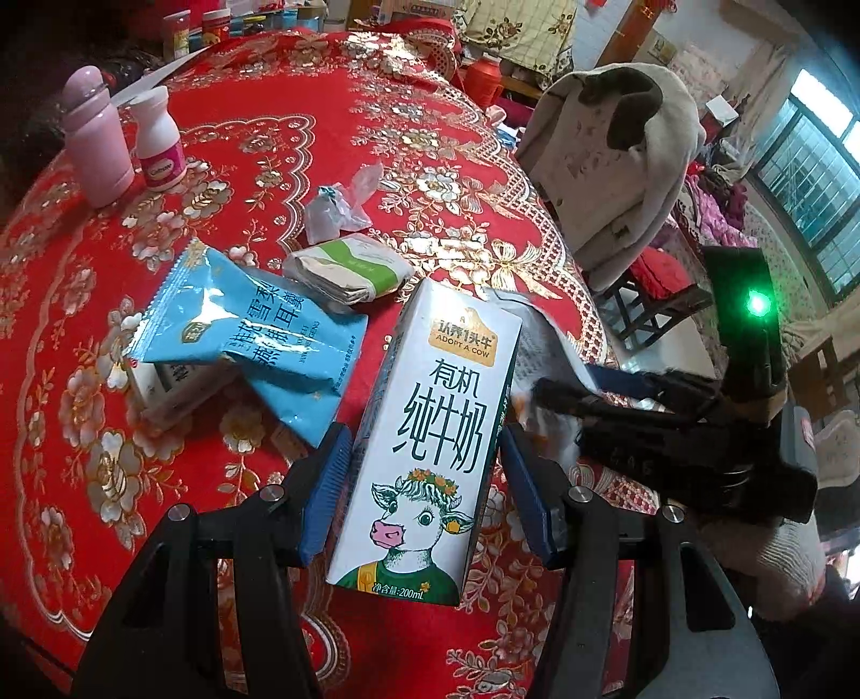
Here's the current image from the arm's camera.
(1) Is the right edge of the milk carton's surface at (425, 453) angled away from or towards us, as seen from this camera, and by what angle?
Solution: 14° away
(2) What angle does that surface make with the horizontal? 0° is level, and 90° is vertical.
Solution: 6°
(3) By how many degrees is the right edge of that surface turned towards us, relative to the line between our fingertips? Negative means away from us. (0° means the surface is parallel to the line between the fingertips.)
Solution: -14
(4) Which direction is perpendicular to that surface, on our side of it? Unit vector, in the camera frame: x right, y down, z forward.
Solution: [0.26, -0.36, -0.90]
